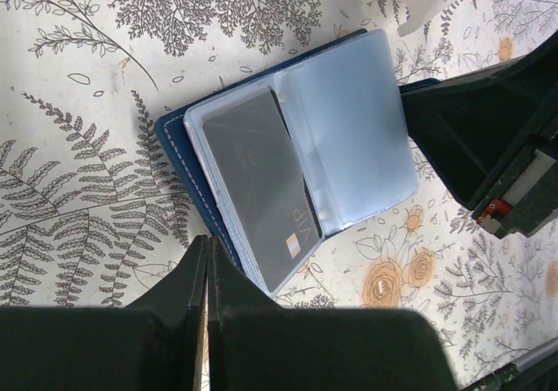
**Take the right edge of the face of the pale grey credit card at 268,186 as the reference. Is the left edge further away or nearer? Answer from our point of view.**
Nearer.

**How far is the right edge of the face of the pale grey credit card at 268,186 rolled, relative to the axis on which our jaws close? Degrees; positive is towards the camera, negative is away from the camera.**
-36

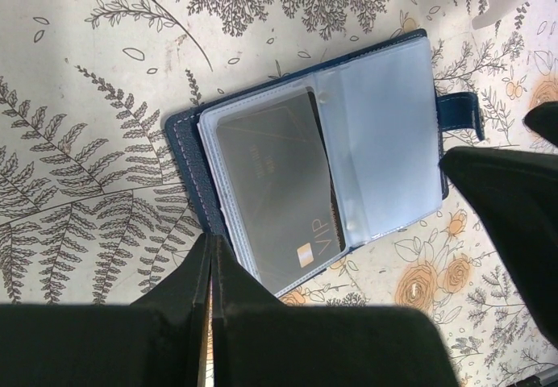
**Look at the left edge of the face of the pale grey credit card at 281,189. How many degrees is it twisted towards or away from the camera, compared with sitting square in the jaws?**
Towards by 23°.

